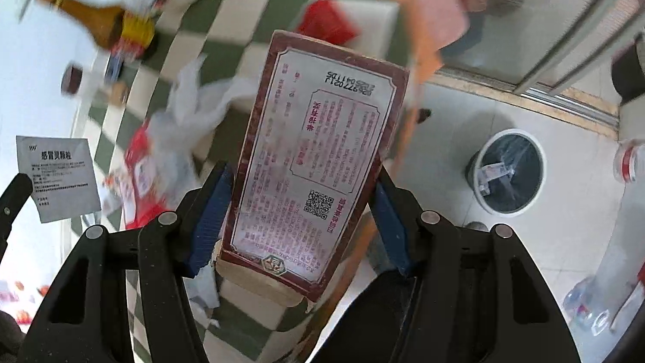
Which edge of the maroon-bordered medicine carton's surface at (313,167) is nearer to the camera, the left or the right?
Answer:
right
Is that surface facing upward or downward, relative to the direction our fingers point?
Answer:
up
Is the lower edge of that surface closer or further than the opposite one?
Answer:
further
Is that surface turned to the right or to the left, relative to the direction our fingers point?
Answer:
left
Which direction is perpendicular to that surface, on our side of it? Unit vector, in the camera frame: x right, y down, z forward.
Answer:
[-0.20, 0.38, -0.90]
